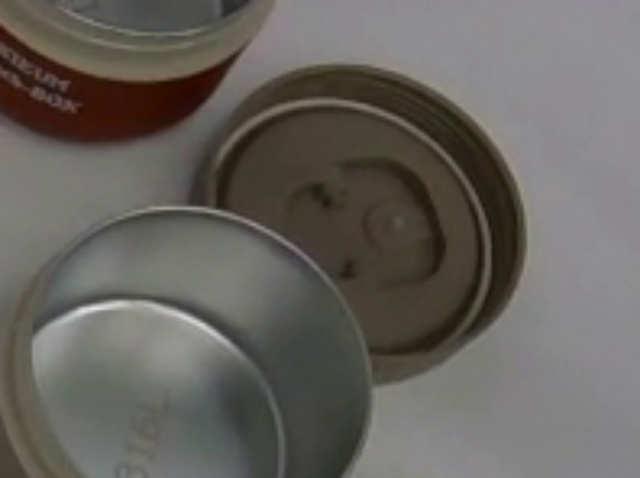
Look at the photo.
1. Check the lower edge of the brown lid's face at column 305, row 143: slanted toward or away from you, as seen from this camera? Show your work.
Normal (right, down, forward): (0.42, -0.51, -0.75)
Result: Toward me
